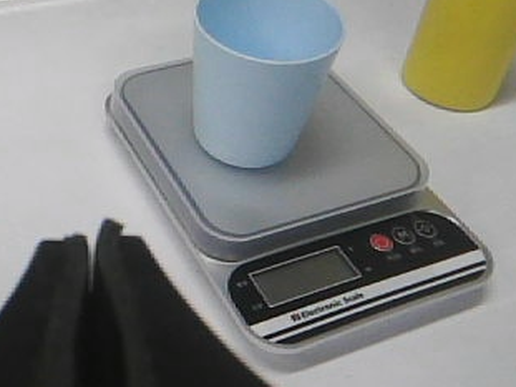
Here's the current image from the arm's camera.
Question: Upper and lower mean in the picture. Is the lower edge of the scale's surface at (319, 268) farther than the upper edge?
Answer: no

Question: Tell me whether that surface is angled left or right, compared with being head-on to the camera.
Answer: right

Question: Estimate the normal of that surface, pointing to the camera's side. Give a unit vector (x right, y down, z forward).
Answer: x=0.23, y=-0.62, z=-0.75

